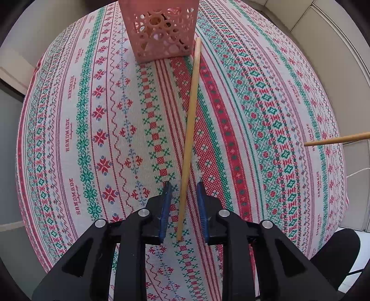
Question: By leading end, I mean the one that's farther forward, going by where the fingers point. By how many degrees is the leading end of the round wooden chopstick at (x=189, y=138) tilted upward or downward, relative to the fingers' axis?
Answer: 67° up

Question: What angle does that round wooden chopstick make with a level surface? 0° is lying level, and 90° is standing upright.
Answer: 1°

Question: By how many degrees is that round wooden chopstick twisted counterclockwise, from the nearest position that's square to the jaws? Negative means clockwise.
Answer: -6

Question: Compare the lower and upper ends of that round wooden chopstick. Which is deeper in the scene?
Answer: upper

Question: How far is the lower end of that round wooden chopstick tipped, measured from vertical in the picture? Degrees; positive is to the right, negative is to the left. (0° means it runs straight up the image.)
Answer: -6

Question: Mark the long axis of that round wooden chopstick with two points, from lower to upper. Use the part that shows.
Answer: (x=178, y=240) and (x=199, y=37)

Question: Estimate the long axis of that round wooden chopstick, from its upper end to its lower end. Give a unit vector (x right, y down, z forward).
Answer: [-0.10, 0.98, -0.14]

